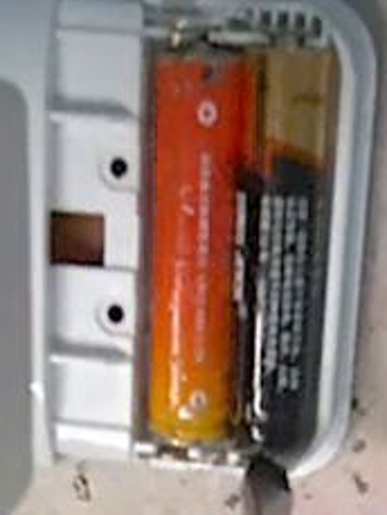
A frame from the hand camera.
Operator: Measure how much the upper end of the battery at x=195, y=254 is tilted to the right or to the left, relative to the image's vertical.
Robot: 1 degree to the right
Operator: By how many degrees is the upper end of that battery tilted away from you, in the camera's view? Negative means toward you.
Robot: 0
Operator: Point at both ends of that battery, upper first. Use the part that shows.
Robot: x=199, y=50 and x=191, y=445
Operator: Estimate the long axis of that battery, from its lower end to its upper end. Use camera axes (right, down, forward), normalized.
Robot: x=0.02, y=-1.00, z=0.00
